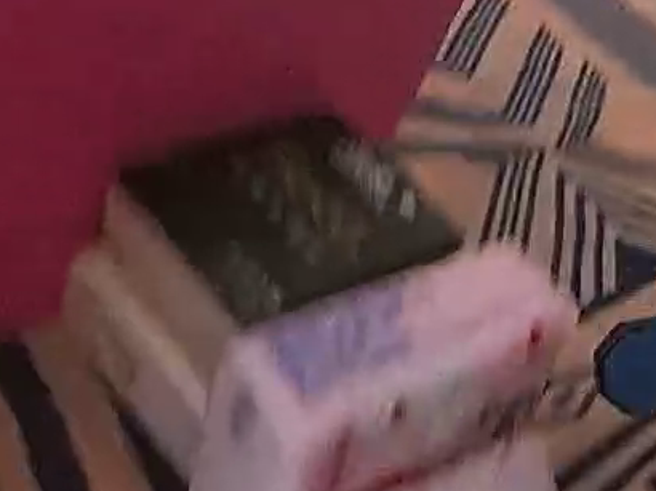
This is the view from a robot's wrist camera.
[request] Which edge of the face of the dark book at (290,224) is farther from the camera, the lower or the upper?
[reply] upper
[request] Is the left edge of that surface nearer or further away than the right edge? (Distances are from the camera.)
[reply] nearer
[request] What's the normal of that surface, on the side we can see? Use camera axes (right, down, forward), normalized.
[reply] x=0.31, y=-0.69, z=-0.66
